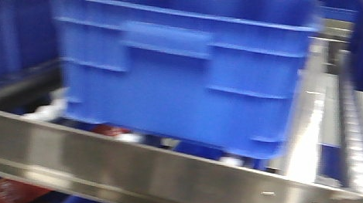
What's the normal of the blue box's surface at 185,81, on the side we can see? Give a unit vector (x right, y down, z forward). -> [-0.27, 0.42, -0.86]
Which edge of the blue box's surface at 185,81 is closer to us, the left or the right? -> The right edge.
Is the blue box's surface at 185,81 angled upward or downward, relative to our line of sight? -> Downward.
